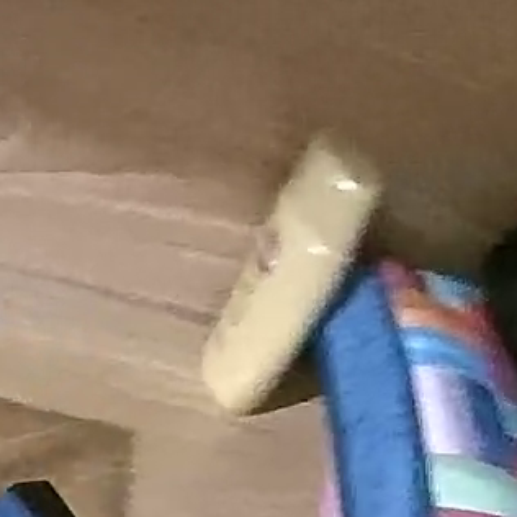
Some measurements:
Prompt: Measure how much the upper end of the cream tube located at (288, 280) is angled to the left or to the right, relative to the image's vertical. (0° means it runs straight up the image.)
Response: 27° right

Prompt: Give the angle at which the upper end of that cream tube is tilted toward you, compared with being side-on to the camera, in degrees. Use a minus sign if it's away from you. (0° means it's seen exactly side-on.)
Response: 32

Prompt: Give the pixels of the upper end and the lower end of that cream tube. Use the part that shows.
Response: (351, 147) and (218, 409)

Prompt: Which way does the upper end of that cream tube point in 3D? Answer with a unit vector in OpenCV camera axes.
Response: [0.39, -0.76, -0.52]

